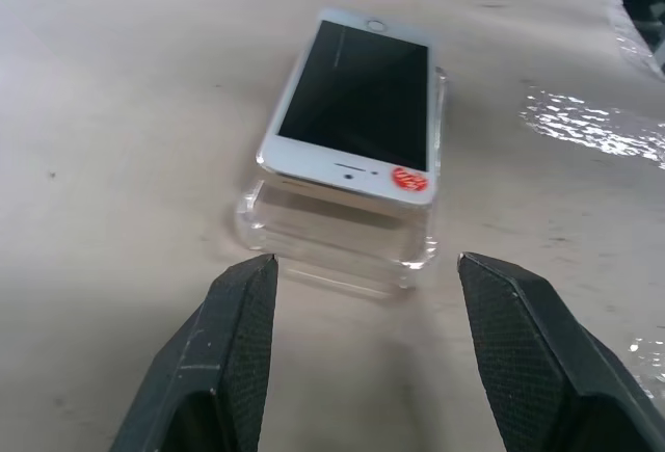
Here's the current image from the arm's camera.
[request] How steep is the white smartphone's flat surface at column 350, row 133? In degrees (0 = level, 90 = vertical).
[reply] 1 degree
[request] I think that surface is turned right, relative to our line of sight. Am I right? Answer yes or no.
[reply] yes
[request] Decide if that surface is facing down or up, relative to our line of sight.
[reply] up
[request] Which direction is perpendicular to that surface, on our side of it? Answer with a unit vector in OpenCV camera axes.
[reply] x=0.15, y=-0.63, z=-0.76
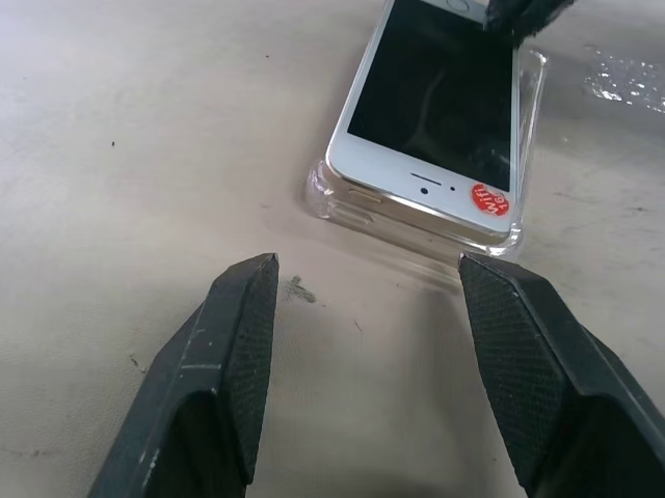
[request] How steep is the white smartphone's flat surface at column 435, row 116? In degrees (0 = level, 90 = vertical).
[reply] 6 degrees
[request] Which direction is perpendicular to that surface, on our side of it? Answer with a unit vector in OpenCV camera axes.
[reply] x=0.14, y=-0.49, z=-0.86
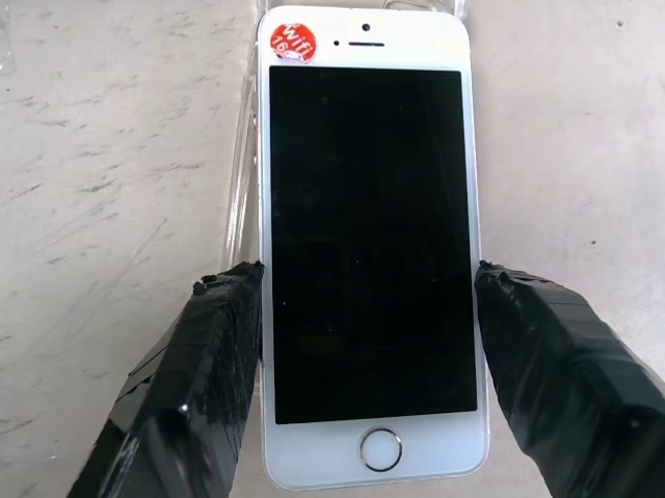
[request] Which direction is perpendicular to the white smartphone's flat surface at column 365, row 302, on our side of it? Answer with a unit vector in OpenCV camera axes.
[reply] x=0.06, y=-0.08, z=-0.99
